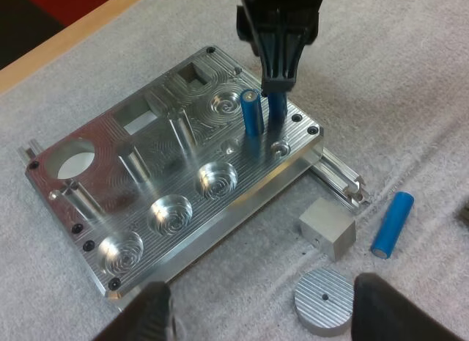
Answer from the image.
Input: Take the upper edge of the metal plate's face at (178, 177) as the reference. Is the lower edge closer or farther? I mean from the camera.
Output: closer
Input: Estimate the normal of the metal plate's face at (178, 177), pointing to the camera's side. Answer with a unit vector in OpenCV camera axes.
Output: x=-0.15, y=-0.54, z=-0.83
